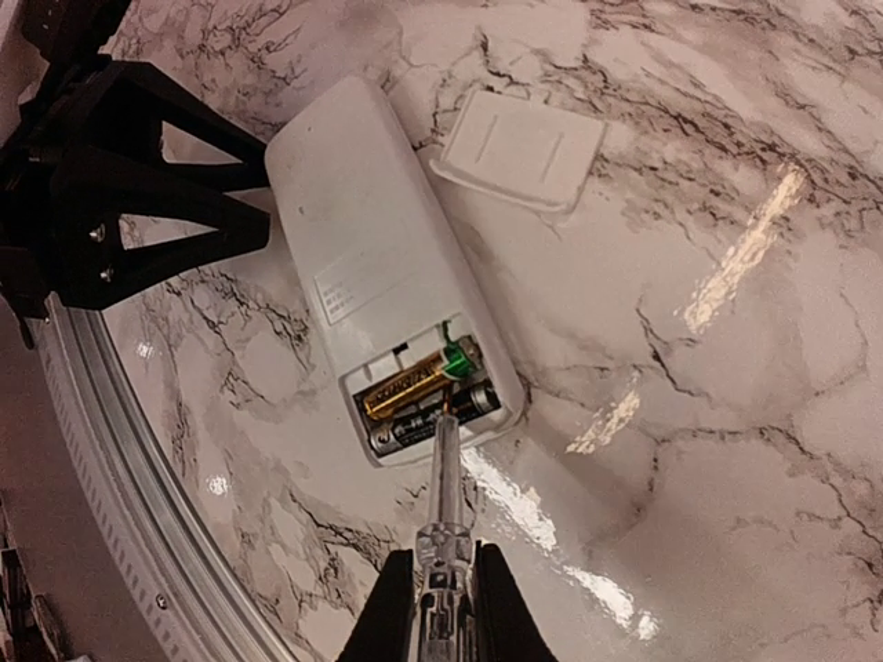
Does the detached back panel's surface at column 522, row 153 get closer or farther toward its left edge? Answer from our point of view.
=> farther
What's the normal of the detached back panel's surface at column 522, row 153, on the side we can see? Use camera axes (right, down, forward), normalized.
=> [-0.44, -0.06, -0.90]
